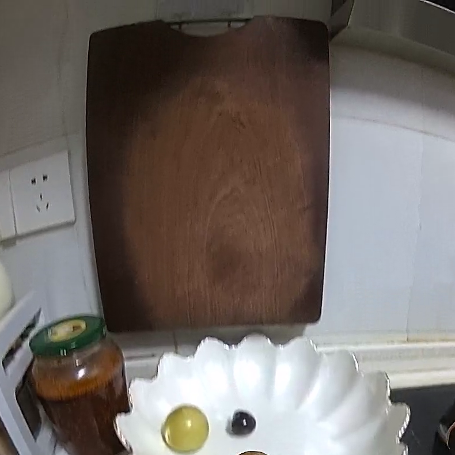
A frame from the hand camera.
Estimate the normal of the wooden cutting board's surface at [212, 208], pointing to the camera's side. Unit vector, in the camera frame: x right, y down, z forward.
[0.03, 0.11, -0.99]
